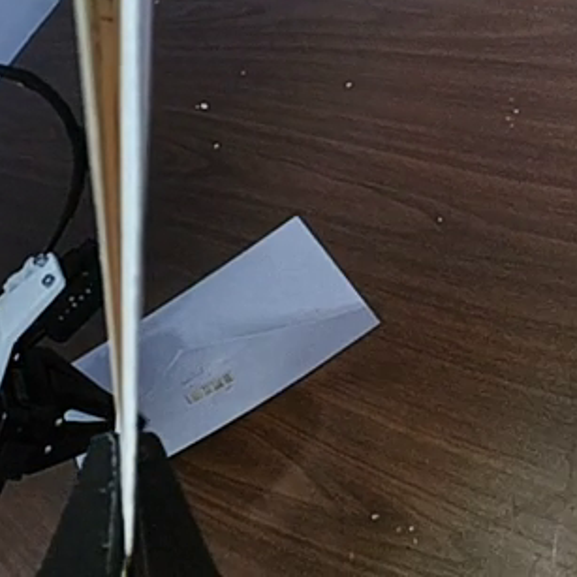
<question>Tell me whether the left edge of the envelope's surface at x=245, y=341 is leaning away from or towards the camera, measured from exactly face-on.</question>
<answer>Away.</answer>
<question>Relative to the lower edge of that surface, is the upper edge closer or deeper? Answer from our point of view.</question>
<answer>Deeper.</answer>
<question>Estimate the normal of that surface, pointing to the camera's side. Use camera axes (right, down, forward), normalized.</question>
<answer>x=-0.33, y=-0.44, z=-0.83</answer>
